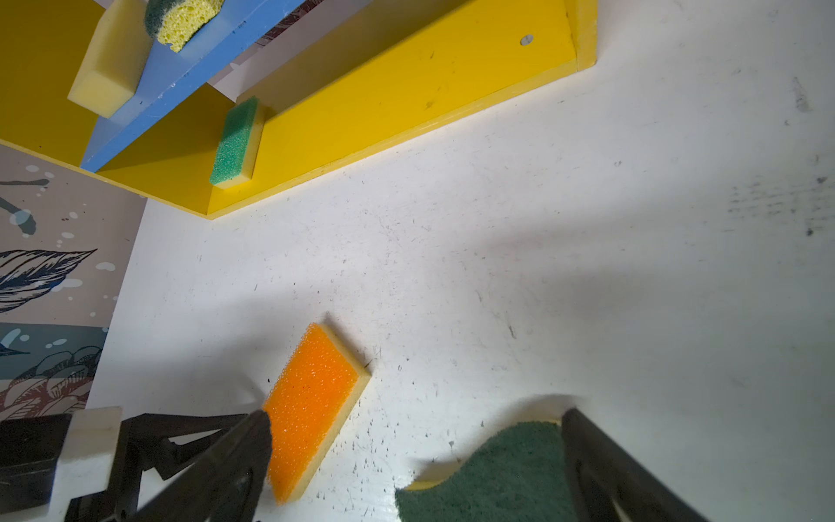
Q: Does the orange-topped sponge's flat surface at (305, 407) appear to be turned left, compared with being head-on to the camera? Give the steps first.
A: Normal (right, down, forward): x=-0.48, y=-0.26, z=-0.84
Result: Yes.
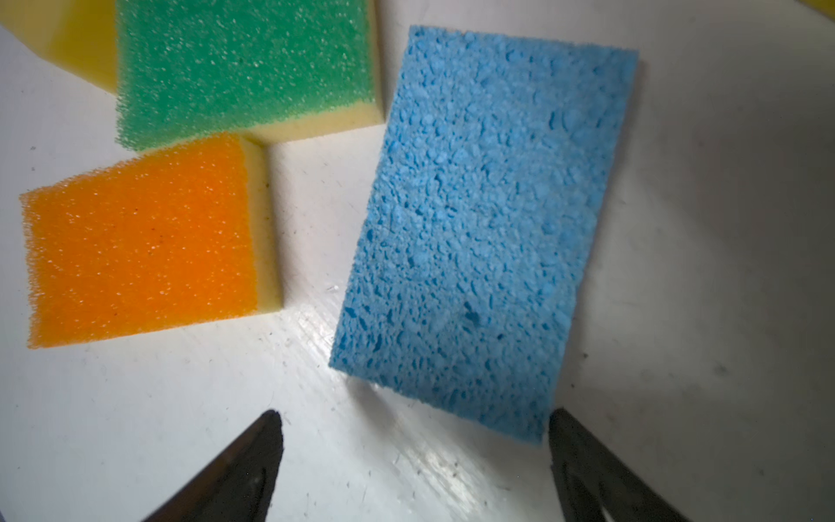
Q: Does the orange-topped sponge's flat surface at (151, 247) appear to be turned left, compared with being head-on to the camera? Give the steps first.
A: Normal (right, down, forward): x=-0.18, y=-0.04, z=-0.98
Result: Yes.
